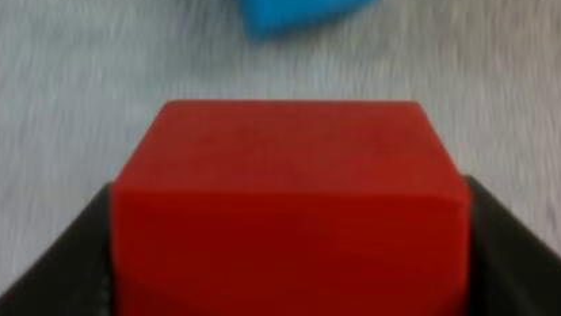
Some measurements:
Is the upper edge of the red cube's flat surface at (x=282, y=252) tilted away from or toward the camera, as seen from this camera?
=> toward
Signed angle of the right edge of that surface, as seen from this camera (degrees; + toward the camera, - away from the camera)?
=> -2
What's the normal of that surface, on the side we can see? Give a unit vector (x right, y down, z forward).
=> x=0.03, y=0.34, z=-0.94
